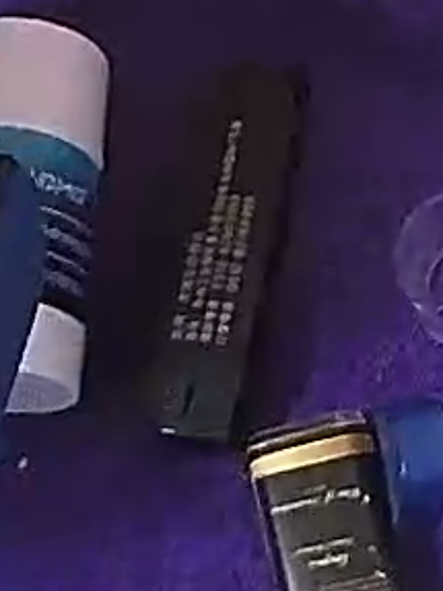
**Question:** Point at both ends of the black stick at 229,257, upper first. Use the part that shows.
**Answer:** 275,73 and 182,440

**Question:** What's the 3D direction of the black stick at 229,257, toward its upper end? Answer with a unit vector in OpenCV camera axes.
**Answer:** x=0.24, y=-0.93, z=0.28

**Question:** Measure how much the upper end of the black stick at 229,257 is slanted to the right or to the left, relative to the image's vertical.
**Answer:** right by 14 deg

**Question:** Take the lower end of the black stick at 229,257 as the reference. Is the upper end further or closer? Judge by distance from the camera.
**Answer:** further

